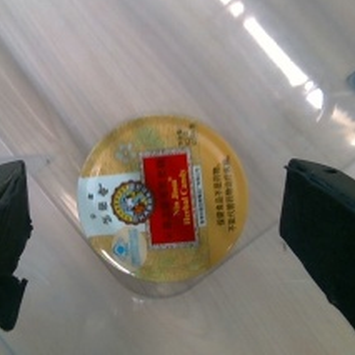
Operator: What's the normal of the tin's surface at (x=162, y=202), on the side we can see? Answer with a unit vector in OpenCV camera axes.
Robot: x=0.06, y=0.09, z=-0.99
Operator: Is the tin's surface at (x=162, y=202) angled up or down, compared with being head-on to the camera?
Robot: down
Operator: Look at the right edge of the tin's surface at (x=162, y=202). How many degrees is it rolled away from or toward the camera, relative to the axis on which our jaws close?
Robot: 5 deg toward the camera
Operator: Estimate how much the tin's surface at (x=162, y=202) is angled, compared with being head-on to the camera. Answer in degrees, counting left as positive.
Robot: -1
